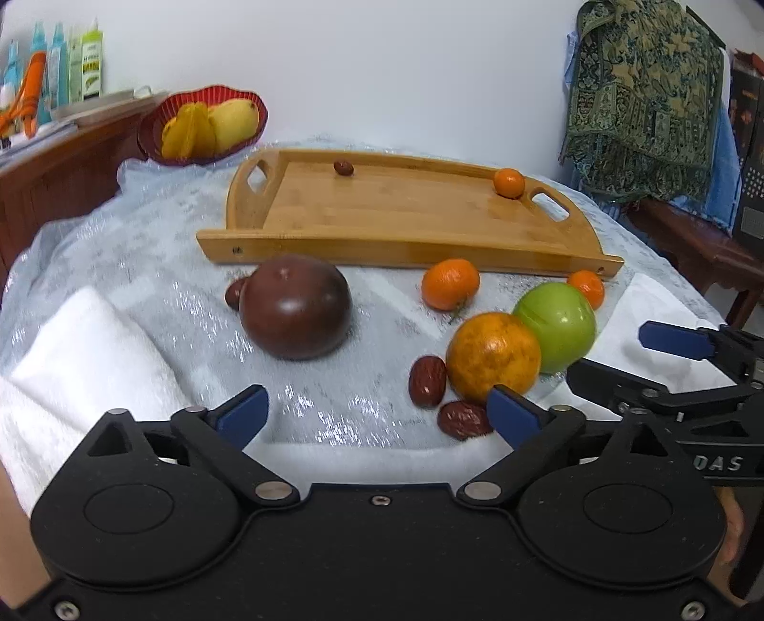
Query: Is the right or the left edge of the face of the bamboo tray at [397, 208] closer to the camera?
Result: The left edge
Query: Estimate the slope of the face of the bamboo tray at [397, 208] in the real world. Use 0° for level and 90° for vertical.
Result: 4 degrees
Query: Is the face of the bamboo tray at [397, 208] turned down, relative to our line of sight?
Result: No
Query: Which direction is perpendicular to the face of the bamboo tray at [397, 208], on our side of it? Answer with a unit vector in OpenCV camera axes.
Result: x=0.12, y=-0.77, z=-0.62
